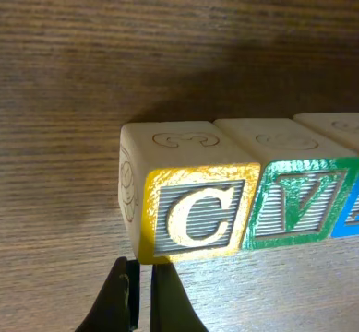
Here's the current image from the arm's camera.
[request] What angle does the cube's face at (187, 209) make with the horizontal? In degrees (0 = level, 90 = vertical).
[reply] 2°
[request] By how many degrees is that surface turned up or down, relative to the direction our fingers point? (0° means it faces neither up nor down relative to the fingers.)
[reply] down by 2°
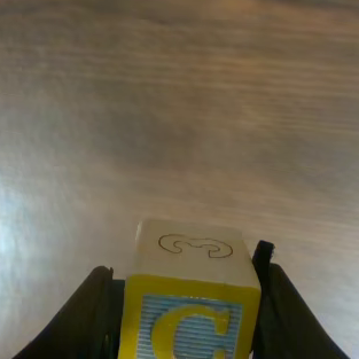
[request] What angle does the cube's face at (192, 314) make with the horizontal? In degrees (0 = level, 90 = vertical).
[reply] 11°
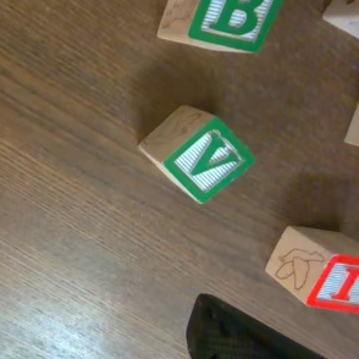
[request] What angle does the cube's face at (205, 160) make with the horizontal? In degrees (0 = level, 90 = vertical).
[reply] 0°
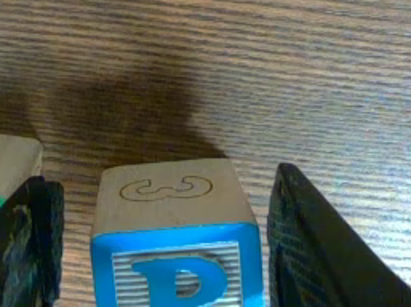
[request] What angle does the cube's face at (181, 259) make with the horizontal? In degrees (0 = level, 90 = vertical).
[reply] 3°
